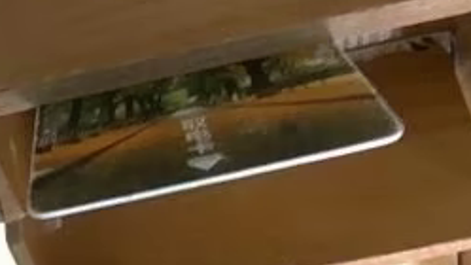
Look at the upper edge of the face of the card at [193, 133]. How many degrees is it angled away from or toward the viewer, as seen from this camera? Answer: away from the viewer by 62°
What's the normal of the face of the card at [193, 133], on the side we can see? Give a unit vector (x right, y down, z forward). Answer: (-0.16, -0.87, -0.47)
